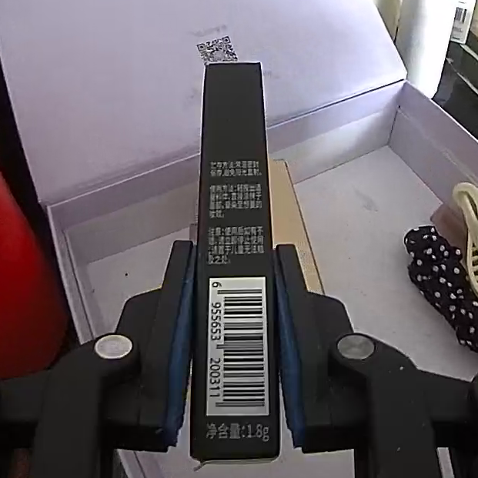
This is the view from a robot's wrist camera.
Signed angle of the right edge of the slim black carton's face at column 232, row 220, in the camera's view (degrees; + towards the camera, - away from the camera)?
2

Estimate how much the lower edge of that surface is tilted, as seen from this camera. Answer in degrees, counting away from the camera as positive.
-31

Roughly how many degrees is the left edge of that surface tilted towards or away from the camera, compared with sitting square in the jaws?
3° away

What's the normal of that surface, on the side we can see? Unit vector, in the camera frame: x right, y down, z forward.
x=-0.02, y=-0.48, z=-0.88

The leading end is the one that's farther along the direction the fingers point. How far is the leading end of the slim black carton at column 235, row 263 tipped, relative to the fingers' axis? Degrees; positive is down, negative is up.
-34

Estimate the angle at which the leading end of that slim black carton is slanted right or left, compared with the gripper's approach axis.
1° right

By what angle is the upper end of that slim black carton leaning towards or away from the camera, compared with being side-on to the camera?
31° away

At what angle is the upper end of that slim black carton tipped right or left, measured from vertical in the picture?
1° right

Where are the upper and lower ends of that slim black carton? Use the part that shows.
column 236, row 63 and column 232, row 461

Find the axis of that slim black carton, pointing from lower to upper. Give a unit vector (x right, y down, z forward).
x=0.00, y=-0.88, z=0.47

